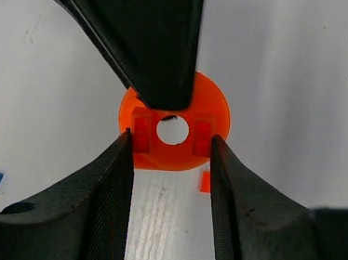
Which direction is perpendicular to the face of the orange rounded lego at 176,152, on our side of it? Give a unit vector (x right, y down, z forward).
x=0.04, y=0.42, z=-0.91
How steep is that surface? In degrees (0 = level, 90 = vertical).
33°
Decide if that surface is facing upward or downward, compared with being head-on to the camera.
downward
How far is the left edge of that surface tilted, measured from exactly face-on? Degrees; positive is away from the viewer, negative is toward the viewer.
-3
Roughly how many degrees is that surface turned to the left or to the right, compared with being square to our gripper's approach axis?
to the right by 6°
